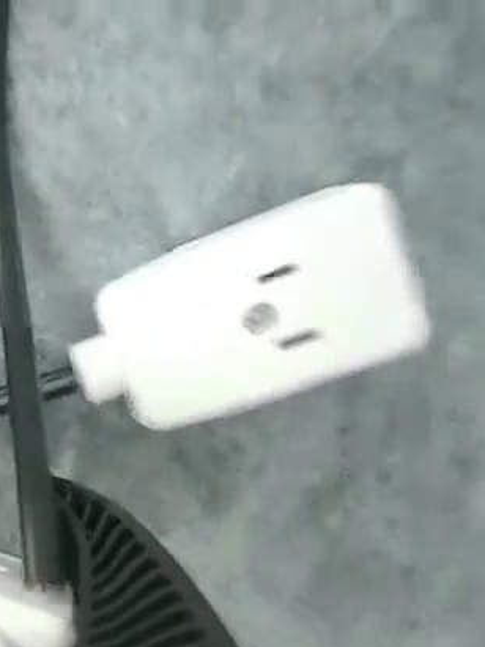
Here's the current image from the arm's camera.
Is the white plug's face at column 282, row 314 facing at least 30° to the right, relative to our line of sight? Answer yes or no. no
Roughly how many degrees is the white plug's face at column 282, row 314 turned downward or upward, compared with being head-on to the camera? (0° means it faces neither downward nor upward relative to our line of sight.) 7° down
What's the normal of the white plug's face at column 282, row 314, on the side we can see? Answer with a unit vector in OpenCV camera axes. (0.27, 0.13, -0.95)
